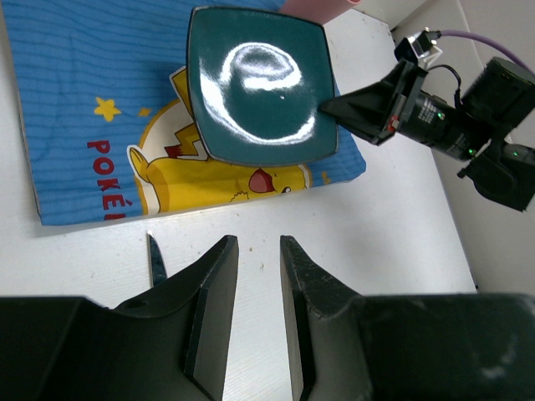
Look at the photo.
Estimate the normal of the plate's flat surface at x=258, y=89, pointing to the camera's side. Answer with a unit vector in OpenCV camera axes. (0.43, -0.03, -0.90)
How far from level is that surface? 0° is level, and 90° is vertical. 17 degrees
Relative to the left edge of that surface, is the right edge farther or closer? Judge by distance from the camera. farther
